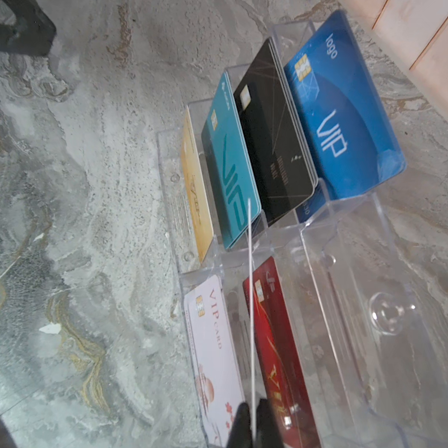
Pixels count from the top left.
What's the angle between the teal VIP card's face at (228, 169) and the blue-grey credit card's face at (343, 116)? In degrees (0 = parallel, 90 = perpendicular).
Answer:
15°.
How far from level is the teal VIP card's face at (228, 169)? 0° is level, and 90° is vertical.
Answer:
66°.
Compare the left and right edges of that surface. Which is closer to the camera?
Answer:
Right.
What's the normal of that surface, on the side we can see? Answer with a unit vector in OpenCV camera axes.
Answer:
(-0.89, 0.00, -0.46)
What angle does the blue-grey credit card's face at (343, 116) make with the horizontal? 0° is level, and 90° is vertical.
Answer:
51°.
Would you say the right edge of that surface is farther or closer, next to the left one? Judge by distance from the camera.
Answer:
Closer.
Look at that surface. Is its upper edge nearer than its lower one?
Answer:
No.
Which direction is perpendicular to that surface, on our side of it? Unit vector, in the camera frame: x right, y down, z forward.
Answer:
(-0.75, -0.10, -0.66)
